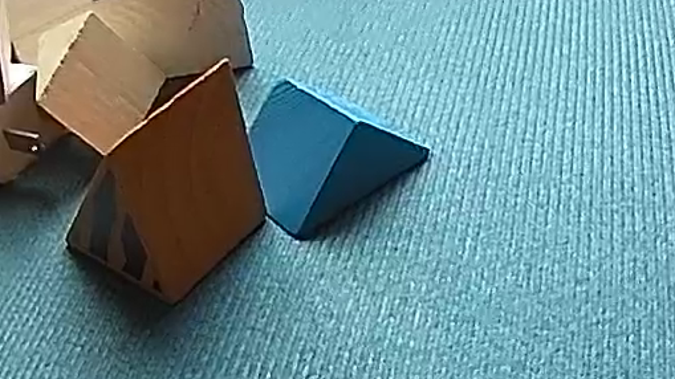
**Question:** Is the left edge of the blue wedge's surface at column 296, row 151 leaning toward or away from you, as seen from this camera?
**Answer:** Away

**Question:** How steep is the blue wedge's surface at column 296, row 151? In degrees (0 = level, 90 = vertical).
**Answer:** 44°

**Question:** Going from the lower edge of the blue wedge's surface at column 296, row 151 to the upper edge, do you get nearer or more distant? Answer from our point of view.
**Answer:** More distant

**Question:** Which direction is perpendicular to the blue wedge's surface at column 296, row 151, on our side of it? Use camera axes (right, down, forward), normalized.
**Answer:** (-0.65, -0.21, -0.73)

